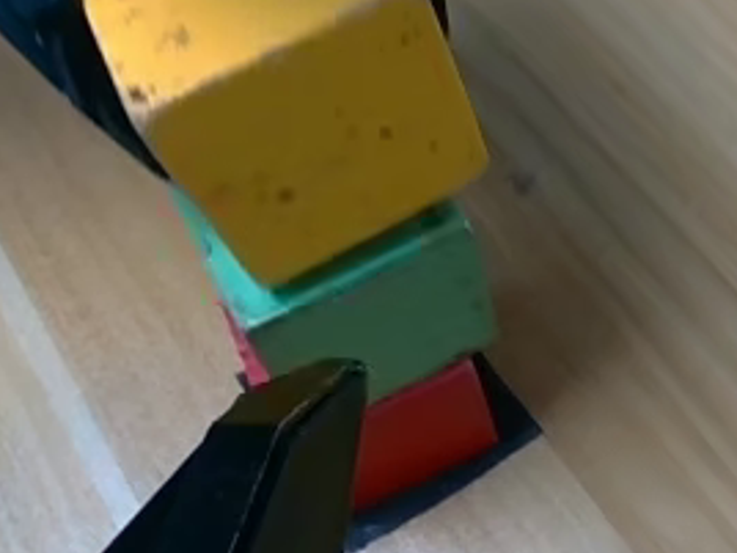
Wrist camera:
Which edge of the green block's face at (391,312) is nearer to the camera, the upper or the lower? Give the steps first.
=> Normal (right, down, forward): x=0.41, y=0.69, z=-0.60
Result: the upper edge
